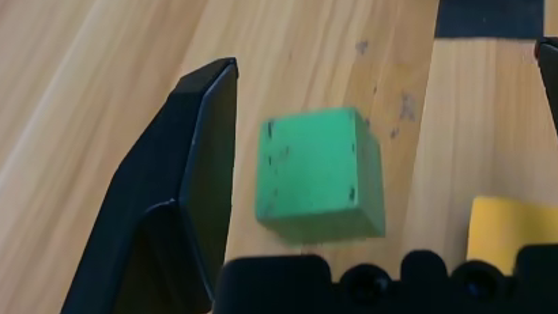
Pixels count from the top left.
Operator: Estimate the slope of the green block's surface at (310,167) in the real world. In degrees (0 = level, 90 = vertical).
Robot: 3 deg.
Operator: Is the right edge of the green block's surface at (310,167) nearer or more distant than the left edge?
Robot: Nearer.
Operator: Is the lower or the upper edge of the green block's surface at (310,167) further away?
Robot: The upper edge.
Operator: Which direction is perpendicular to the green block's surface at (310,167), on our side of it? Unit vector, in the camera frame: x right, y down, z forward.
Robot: x=-0.39, y=-0.34, z=-0.86
